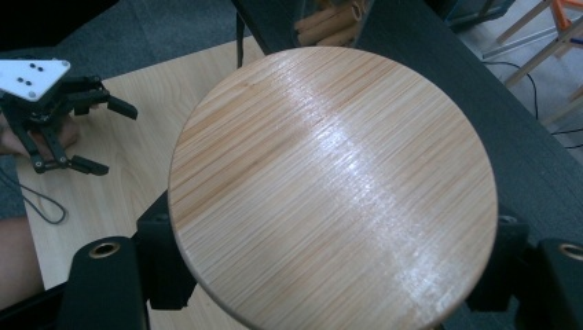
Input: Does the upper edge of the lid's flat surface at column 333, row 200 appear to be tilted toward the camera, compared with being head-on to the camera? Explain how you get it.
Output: Normal (right, down, forward): (0.04, -0.40, -0.92)
Result: No
